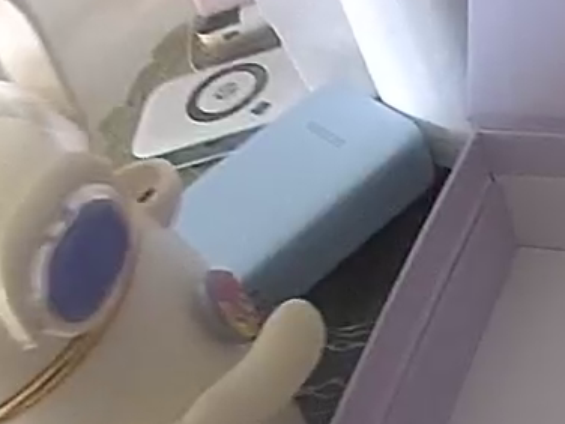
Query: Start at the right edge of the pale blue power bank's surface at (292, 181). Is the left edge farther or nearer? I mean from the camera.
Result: farther
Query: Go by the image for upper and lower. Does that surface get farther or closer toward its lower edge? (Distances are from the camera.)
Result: closer
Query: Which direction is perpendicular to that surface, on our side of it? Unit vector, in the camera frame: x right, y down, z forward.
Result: x=-0.37, y=-0.68, z=-0.63
